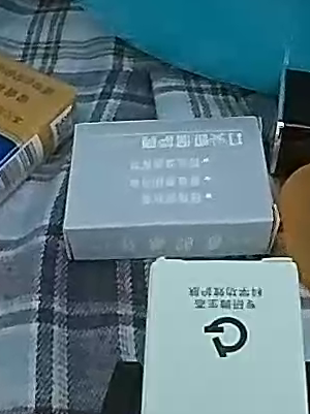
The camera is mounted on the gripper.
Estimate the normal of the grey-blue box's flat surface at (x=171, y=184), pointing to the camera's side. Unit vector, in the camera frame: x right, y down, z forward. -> (-0.07, -0.58, -0.81)
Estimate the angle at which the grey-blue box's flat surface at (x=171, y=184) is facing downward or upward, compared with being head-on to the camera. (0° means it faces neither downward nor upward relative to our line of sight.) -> 37° up.
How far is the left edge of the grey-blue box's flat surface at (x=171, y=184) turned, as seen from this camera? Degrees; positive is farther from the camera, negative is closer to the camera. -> 4
